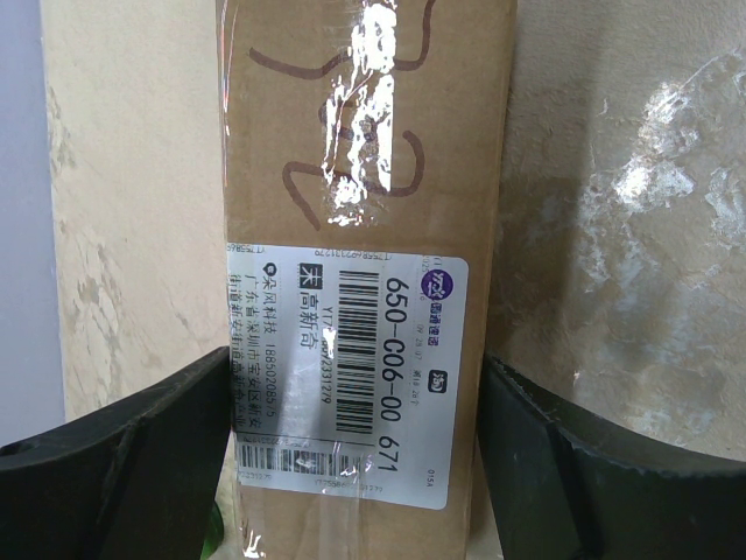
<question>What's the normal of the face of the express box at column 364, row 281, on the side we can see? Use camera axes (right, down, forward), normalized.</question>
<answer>[-0.11, 0.19, -0.98]</answer>
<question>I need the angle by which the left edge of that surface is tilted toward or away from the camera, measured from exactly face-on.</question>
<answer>8° away from the camera</answer>
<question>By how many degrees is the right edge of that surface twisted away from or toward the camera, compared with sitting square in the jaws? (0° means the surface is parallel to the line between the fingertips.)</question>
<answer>6° toward the camera</answer>
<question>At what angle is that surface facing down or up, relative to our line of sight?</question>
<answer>11° down</answer>
